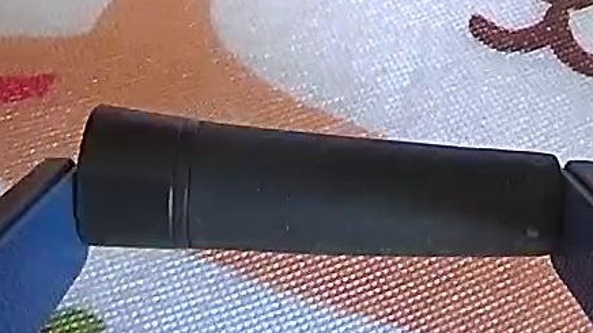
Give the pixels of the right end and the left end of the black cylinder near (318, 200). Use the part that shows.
(560, 211) and (76, 178)
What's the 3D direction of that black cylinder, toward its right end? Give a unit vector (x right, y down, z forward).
(0.99, 0.07, 0.12)
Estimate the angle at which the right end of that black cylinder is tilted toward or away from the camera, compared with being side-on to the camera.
9° away from the camera
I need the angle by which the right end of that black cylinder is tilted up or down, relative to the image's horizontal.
4° down
